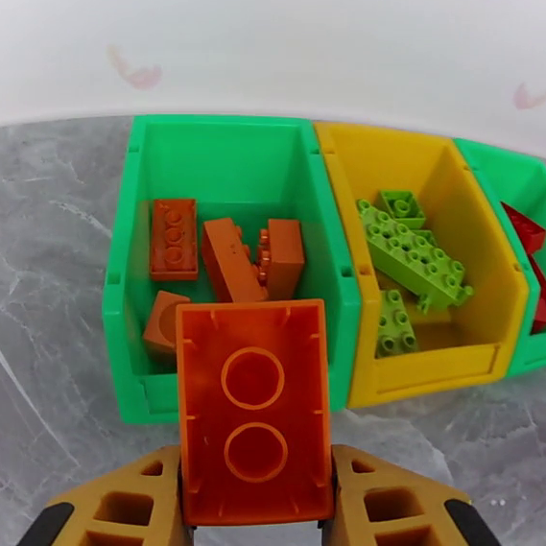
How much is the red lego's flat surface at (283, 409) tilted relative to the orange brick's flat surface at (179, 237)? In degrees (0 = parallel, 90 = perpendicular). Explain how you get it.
Normal (right, down, forward): x=0.04, y=-0.32, z=-0.95
Other normal: x=0.23, y=-0.46, z=-0.86
Result: 15 degrees
